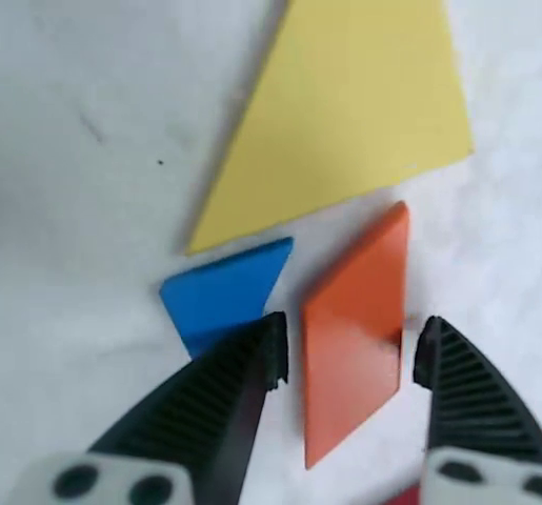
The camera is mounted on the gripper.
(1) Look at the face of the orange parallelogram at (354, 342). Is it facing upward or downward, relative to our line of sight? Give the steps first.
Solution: Normal (right, down, forward): (0.14, 0.35, -0.92)
Result: down
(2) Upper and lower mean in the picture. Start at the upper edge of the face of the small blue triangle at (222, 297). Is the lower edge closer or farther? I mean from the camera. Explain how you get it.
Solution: Normal (right, down, forward): (-0.05, 0.34, -0.94)
Result: farther
